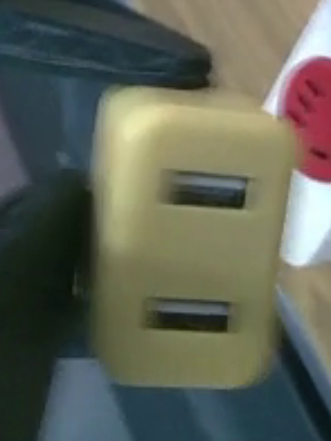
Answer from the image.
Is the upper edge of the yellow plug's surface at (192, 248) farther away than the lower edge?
no
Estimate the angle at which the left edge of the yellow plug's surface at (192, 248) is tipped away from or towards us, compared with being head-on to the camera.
towards by 6 degrees
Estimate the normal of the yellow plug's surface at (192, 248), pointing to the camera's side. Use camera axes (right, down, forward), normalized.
[0.08, 0.25, -0.96]
